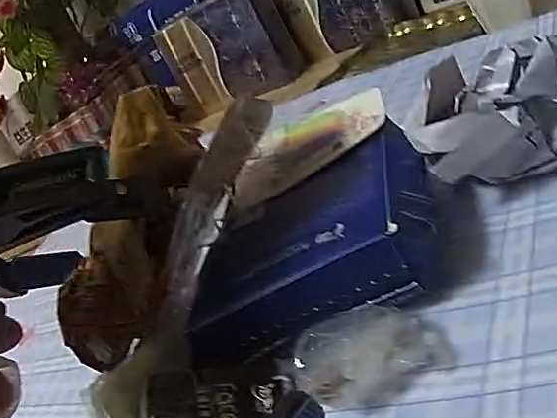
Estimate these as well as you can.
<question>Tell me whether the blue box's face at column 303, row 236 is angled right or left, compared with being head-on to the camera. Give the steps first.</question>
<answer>Normal (right, down, forward): [-0.52, -0.79, -0.32]
Result: Left.</answer>
